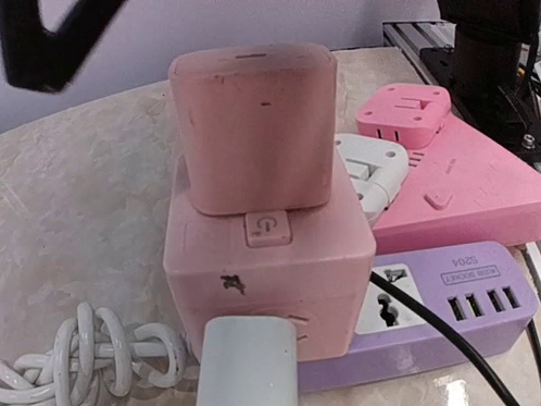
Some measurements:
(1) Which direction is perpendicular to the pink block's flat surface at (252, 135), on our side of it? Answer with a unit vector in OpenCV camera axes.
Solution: (0.07, 0.57, -0.82)
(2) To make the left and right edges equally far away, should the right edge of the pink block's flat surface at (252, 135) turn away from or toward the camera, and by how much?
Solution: Turn it 2 degrees toward the camera.
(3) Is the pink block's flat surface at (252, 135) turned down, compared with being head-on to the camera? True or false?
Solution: True.
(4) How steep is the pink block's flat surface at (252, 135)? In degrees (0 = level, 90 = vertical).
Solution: 82 degrees.
